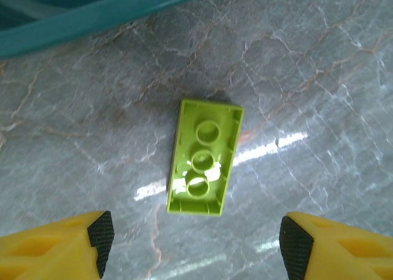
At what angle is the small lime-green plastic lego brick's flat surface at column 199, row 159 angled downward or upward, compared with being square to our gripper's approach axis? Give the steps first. Normal (right, down, forward): [0.09, 0.34, -0.94]
Fingers: [0.00, -0.46, 0.89]
Result: Up by 7°
